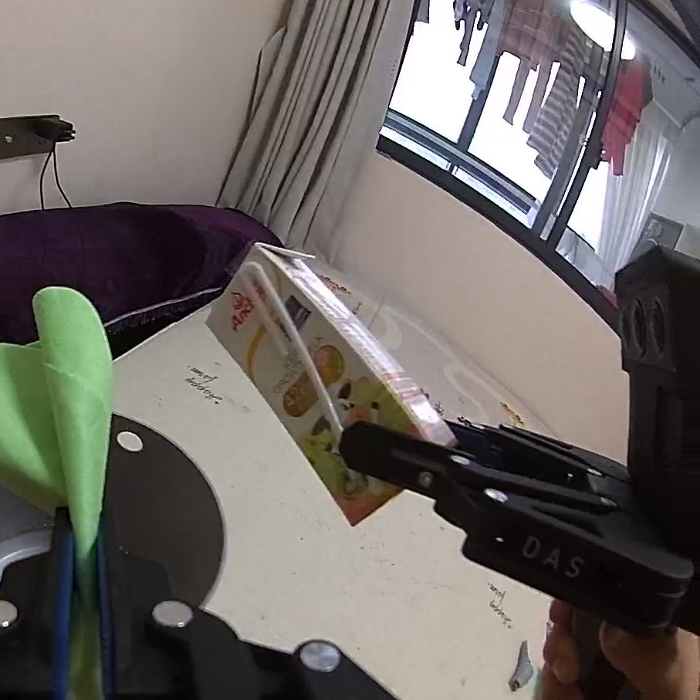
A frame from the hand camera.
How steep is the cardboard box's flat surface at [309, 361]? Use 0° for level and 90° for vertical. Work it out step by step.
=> Normal (right, down, forward): (-0.34, -0.06, -0.94)
Up: (0.48, -0.76, -0.44)
Result: 73°.
